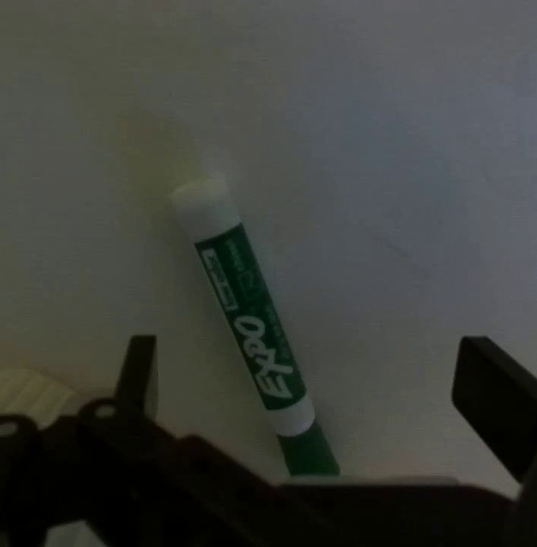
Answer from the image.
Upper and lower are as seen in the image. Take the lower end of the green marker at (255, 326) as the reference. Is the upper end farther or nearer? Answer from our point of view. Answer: nearer
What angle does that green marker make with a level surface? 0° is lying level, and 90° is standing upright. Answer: 0°
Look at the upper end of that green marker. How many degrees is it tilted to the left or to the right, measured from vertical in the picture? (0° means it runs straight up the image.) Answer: to the left by 22°
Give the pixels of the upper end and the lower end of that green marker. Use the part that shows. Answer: (196, 180) and (319, 481)
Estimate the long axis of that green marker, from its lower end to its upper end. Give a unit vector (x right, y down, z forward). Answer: [-0.35, -0.89, -0.28]
